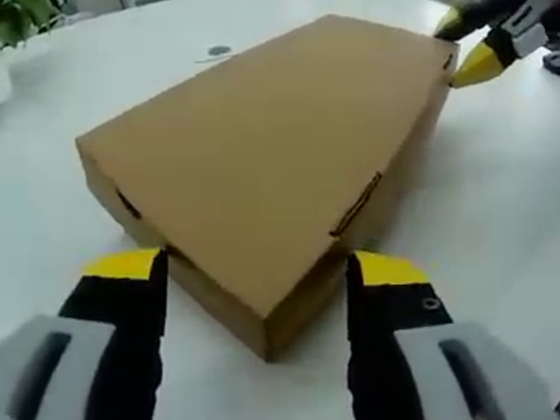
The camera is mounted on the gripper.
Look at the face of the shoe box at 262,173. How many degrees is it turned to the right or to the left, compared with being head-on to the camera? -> 4° left
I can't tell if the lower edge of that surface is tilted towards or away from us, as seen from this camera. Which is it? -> towards
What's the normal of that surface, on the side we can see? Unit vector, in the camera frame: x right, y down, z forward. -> (-0.02, -0.63, -0.78)
